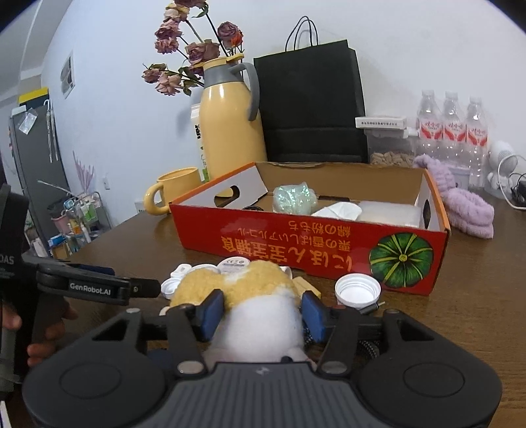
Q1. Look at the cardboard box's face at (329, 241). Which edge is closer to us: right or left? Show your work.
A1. Normal (right, down, forward): (-0.48, 0.44, -0.76)
Result: The right edge.

